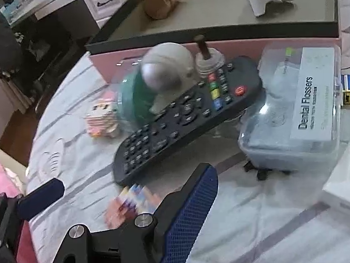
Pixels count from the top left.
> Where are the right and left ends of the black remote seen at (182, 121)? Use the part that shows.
(258, 70) and (110, 175)
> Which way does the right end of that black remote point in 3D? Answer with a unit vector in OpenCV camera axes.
x=0.72, y=-0.49, z=-0.50
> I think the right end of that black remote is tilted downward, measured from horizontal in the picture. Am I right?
nope
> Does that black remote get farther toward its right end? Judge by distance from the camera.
nope
